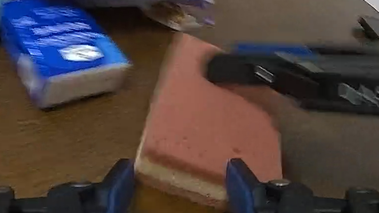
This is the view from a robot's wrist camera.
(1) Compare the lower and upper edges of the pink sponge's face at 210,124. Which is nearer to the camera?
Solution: Lower
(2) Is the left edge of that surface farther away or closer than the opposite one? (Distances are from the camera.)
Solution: Closer
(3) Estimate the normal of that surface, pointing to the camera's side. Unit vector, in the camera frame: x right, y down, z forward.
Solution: (0.38, -0.66, -0.64)
